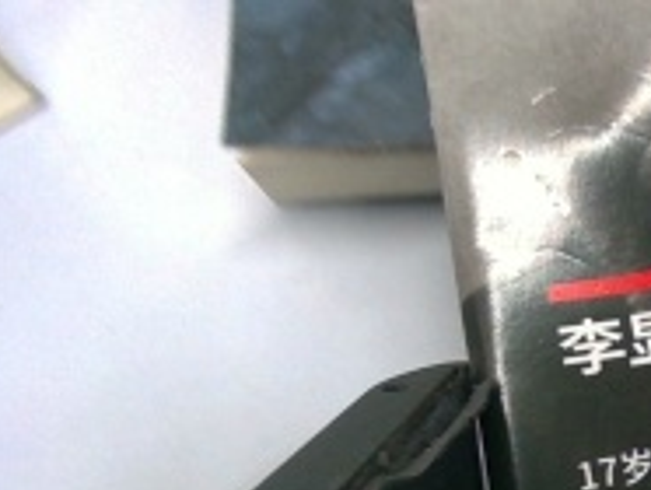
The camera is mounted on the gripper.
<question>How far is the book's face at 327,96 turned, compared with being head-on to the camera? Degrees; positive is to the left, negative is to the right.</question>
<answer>24</answer>
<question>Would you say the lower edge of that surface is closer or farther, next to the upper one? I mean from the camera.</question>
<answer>Closer</answer>
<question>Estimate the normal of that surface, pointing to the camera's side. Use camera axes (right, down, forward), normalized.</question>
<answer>(-0.37, -0.38, -0.85)</answer>
